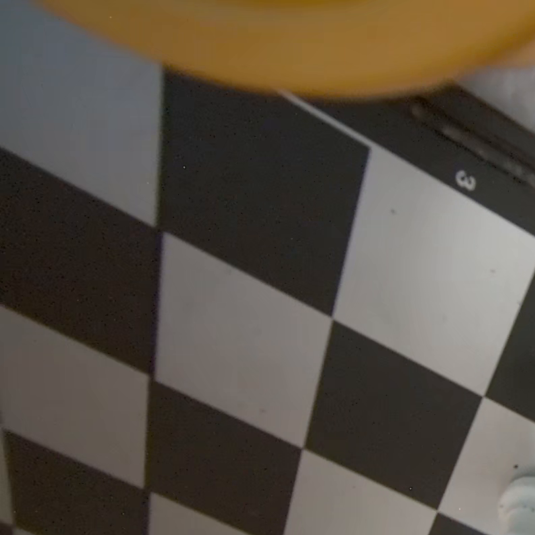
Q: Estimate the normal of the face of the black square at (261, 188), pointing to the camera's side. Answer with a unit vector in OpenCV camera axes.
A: (-0.63, 0.23, -0.74)
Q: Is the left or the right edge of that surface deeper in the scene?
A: Left
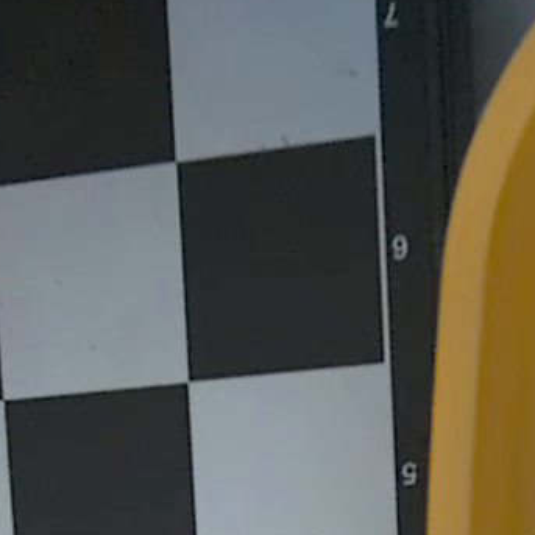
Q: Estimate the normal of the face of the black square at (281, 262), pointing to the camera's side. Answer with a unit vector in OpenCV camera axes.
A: (-0.23, -0.26, -0.94)
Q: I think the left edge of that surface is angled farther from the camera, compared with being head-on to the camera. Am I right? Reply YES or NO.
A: YES
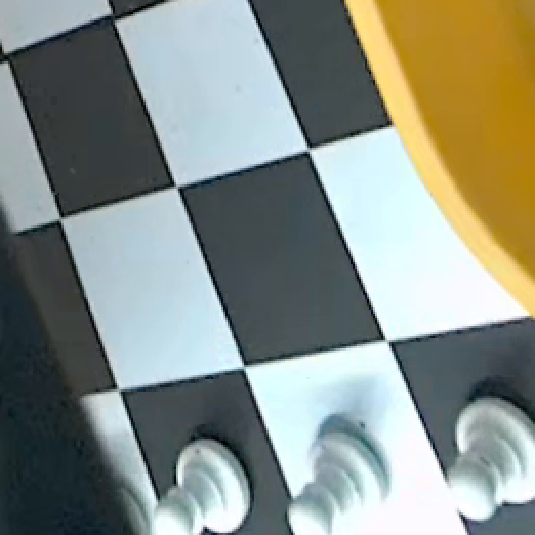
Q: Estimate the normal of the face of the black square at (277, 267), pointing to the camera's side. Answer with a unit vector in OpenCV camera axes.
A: (-0.45, 0.30, -0.84)
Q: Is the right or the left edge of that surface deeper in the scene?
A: Left
